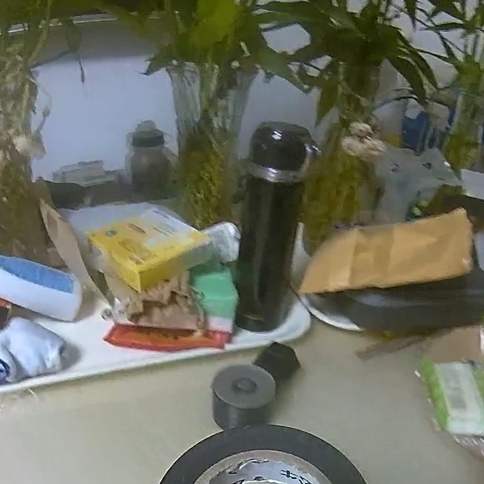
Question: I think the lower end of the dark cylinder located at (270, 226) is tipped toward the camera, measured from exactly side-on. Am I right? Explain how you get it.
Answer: Ends: lower (256, 331); upper (285, 123)
Axis, upper to lower (right, down, forward): (-0.09, 0.89, 0.45)
Result: no

